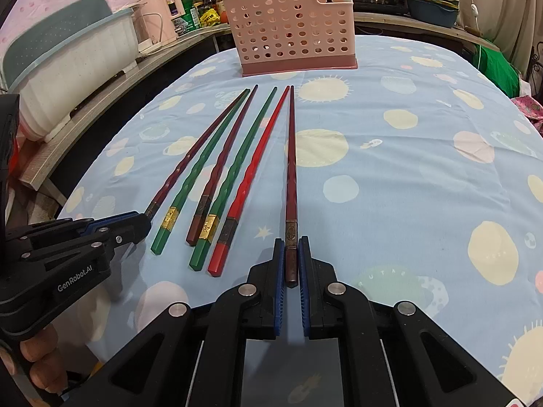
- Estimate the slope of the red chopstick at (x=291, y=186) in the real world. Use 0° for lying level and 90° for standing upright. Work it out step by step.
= Ends: upper (x=292, y=85); lower (x=291, y=287)
Axis, lower to upper (right, down, forward): [0.06, -0.79, 0.60]
Up: [-0.22, -0.59, -0.78]
Result: 1°
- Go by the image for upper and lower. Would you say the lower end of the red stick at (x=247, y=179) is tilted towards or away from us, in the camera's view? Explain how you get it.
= Ends: lower (x=213, y=275); upper (x=288, y=86)
Axis, upper to lower (right, down, forward): [-0.23, 0.80, -0.56]
Result: towards
